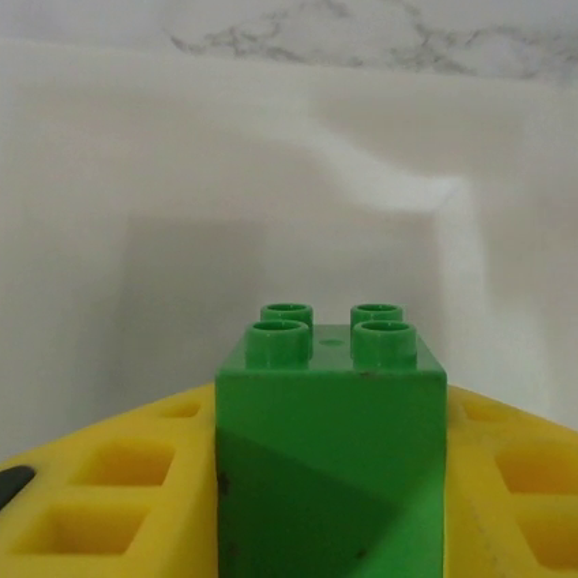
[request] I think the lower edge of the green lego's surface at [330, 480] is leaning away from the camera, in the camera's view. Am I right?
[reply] yes
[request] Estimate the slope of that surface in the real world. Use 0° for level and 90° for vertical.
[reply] 20 deg
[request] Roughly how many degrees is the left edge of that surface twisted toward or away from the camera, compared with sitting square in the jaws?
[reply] 1 deg away
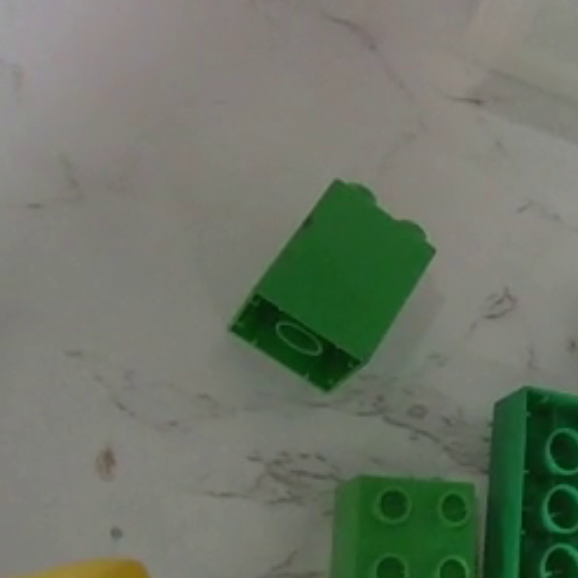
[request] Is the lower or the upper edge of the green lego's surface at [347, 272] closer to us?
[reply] lower
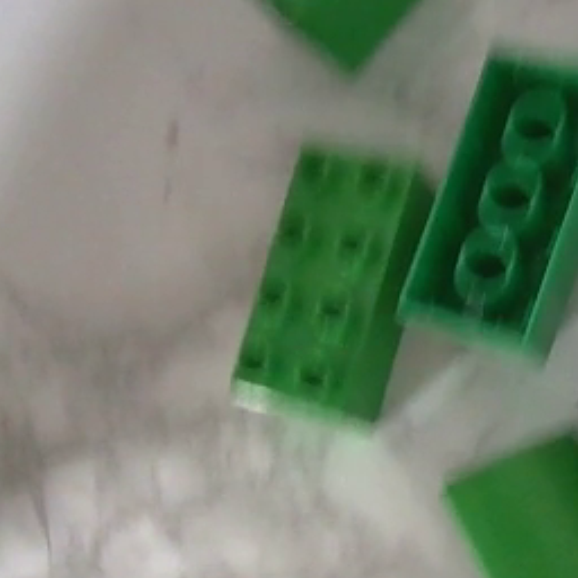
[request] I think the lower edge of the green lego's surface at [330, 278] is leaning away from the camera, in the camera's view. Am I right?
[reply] no
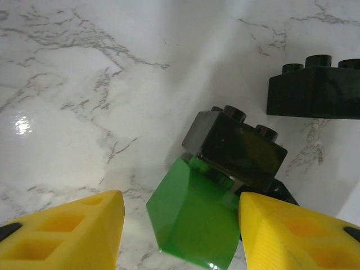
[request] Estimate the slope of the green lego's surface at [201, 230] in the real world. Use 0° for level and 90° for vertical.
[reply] 22 deg
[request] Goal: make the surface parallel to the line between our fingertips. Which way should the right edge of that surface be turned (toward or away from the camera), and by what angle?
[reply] turn it 21 deg toward the camera
